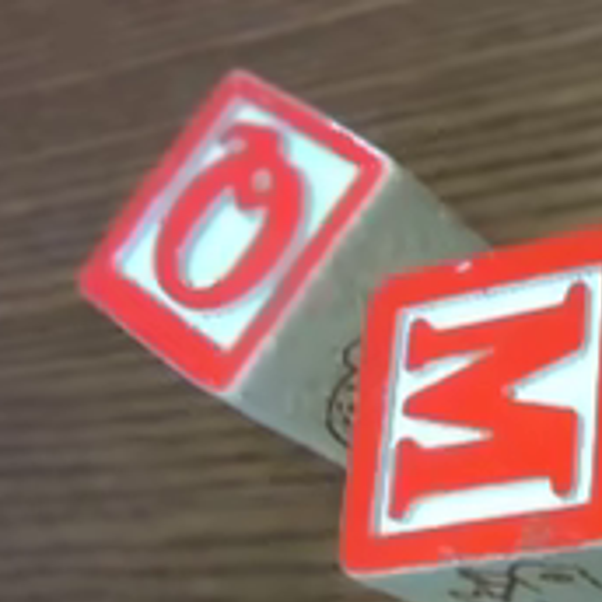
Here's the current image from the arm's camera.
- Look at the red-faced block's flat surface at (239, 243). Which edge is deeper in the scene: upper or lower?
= Upper
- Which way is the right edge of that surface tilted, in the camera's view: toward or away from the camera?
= Toward
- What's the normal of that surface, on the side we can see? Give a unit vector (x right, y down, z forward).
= x=-0.64, y=-0.45, z=-0.62
